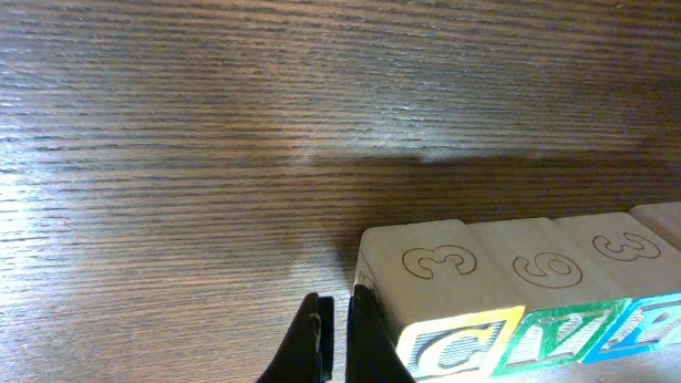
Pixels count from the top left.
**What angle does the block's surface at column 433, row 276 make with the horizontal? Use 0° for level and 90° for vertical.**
87 degrees.

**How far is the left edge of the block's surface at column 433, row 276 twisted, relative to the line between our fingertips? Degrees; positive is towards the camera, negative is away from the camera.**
2

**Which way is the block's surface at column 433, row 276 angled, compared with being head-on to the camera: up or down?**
Up.

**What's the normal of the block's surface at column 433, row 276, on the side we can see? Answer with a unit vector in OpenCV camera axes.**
x=0.07, y=-0.79, z=-0.61

